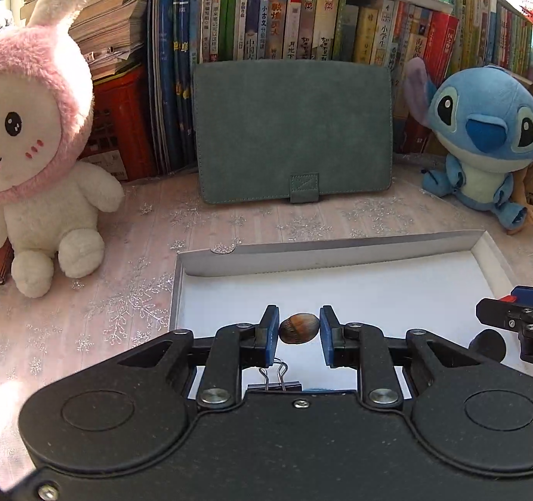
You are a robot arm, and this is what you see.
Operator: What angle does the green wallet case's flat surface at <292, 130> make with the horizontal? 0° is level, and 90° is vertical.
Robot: 61 degrees
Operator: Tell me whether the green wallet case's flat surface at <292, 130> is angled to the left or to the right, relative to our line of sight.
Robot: Right
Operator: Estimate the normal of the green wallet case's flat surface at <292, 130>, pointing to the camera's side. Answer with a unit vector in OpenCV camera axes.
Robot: [0.13, 0.36, -0.93]
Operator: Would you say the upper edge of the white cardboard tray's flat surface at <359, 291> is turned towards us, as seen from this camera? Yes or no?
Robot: No
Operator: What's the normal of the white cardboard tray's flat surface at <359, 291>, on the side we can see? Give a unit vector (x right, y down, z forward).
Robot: [0.00, -0.61, -0.79]
